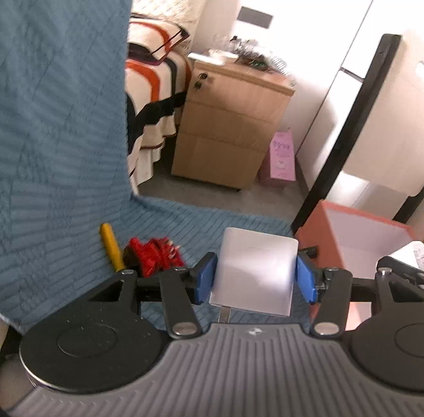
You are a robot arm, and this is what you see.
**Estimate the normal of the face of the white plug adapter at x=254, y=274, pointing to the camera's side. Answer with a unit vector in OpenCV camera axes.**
(-0.14, -0.38, -0.92)

